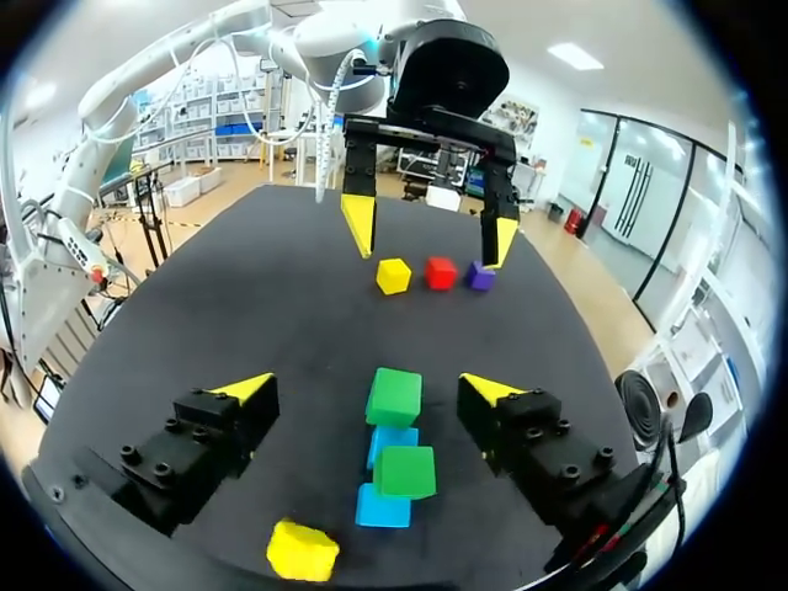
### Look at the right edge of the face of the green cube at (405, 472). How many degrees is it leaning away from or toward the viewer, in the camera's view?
away by 13 deg

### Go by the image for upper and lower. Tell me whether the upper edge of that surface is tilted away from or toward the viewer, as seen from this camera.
away

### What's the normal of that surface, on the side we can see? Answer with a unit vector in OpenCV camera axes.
(0.18, -0.74, -0.64)

